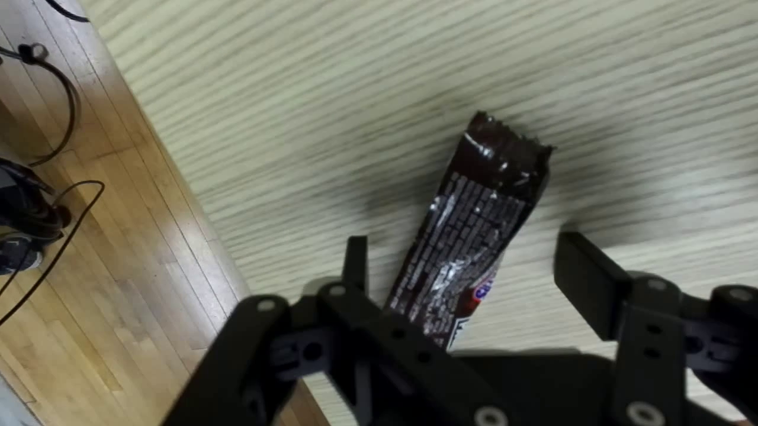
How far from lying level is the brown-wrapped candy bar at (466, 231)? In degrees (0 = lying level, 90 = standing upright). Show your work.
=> Ends: upper (517, 124); lower (417, 335)
Axis, lower to upper (right, down, forward): x=0.31, y=-0.85, z=-0.42
Up: x=-0.18, y=0.44, z=-0.88
Result: 3°
